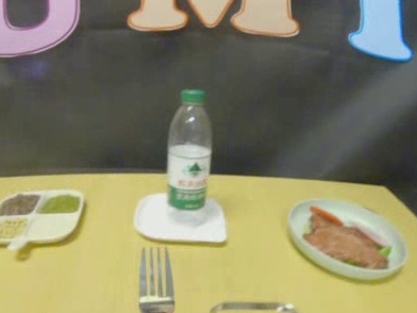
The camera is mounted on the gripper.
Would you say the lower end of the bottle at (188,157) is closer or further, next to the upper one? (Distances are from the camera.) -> further
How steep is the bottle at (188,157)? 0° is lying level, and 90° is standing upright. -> 80°
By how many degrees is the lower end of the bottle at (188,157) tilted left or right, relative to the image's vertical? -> left by 2°
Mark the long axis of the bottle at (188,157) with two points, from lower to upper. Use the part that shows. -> (185,225) and (191,89)
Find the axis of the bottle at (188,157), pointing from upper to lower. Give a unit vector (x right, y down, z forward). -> x=-0.06, y=0.98, z=0.19
